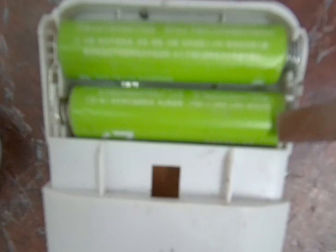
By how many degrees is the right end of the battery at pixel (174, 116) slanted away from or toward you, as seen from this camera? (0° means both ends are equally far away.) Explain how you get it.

Ends: right (282, 123); left (68, 109)
Axis, left to right (right, down, forward): x=1.00, y=0.06, z=-0.05
Result: toward me by 2°

